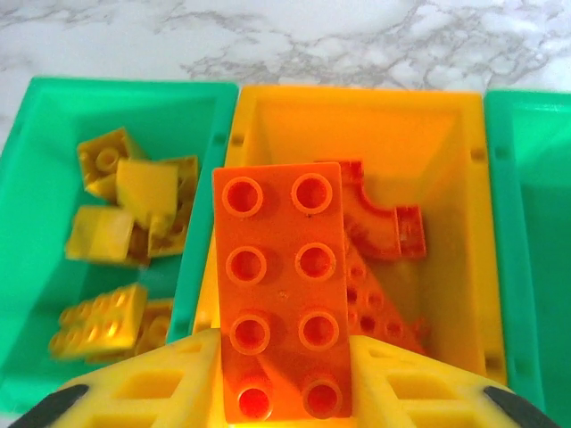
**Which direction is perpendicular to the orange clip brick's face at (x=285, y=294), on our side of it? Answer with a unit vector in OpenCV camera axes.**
x=0.00, y=-0.04, z=-1.00

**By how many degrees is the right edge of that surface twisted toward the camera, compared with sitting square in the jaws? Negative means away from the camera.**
-1

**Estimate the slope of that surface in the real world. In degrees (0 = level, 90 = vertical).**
18 degrees

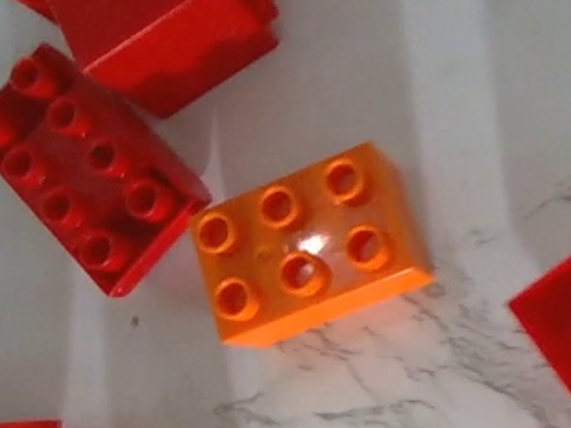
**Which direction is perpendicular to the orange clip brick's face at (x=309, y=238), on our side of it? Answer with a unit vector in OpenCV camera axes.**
x=-0.43, y=-0.22, z=-0.88

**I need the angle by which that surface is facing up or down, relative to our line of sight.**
12 degrees up

